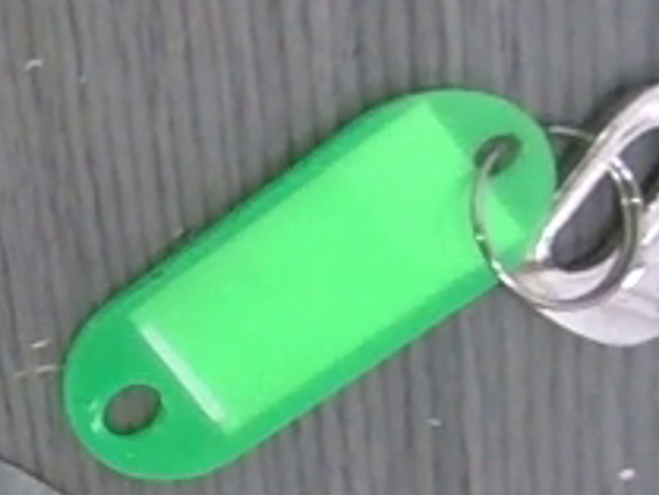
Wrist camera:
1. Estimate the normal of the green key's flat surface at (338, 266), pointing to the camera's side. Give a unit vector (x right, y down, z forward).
(0.49, 0.22, -0.85)
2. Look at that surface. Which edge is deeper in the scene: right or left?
the right edge
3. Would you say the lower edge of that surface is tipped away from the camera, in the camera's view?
yes
